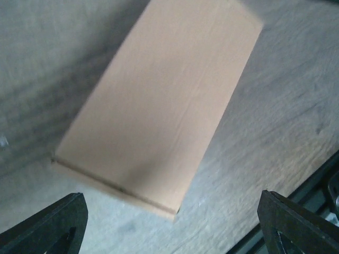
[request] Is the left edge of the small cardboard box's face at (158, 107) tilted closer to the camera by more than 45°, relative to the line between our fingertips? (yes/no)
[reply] No.
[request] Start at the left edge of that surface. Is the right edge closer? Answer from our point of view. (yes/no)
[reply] No.
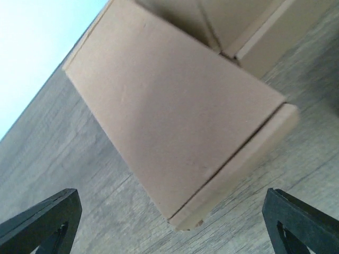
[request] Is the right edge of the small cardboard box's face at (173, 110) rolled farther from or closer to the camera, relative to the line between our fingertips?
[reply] Closer.
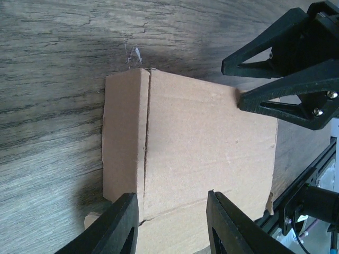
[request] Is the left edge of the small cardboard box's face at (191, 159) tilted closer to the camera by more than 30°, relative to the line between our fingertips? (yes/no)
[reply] Yes.
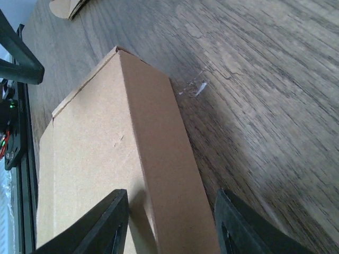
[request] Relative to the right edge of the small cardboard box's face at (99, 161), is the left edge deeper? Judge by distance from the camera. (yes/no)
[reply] Yes.
